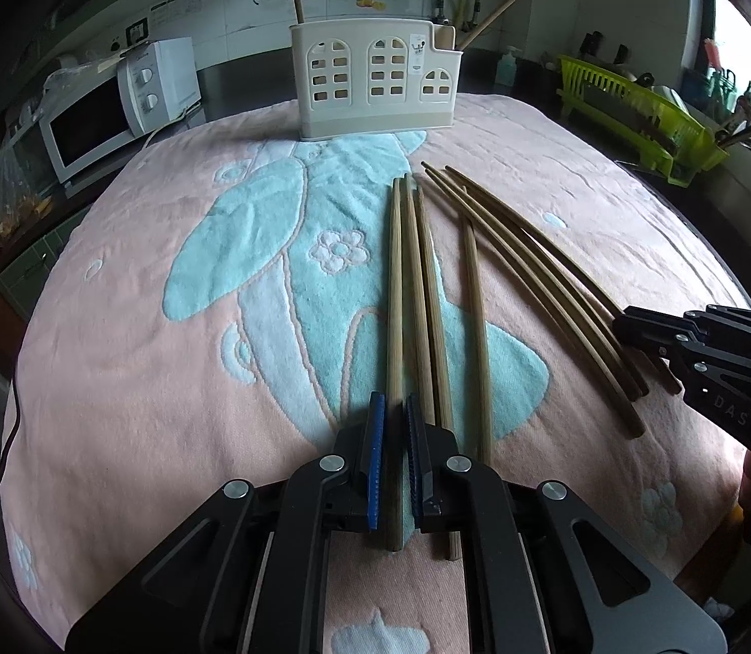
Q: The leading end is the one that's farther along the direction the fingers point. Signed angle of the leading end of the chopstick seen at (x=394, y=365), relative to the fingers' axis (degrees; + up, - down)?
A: 40
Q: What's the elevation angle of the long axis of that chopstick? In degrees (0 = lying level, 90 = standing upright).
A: 1 degree
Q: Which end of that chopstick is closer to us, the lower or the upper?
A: Lower
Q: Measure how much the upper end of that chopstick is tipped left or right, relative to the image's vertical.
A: 1 degree right
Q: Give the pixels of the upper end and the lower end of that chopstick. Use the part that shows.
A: (x=396, y=178) and (x=392, y=551)
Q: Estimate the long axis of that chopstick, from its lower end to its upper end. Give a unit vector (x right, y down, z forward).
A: (0.04, -0.83, 0.56)
